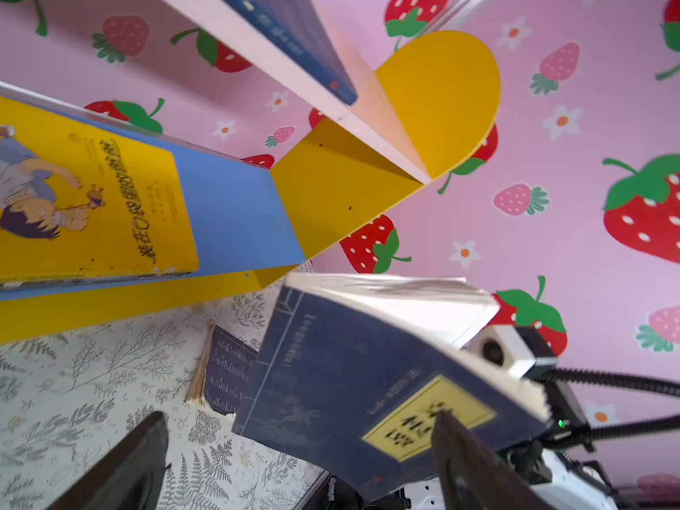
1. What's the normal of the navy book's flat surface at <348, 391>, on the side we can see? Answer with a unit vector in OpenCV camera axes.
[-0.16, 0.60, -0.78]
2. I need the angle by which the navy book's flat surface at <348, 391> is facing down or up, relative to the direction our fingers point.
down by 12 degrees
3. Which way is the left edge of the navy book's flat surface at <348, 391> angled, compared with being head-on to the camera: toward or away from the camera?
away
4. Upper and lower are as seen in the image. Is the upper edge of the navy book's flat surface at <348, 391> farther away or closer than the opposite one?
closer
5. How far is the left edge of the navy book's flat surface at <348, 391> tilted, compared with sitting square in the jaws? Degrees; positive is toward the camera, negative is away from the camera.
-16
